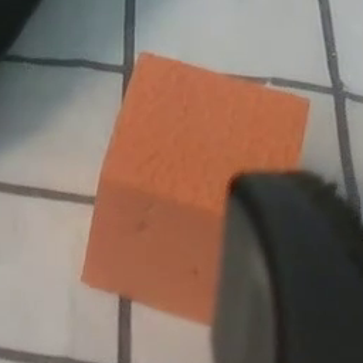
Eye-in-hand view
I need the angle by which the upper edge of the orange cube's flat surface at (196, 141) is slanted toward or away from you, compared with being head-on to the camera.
away by 39 degrees

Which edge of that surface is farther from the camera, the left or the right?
right

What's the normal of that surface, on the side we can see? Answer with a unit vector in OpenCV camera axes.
[0.16, -0.60, -0.78]

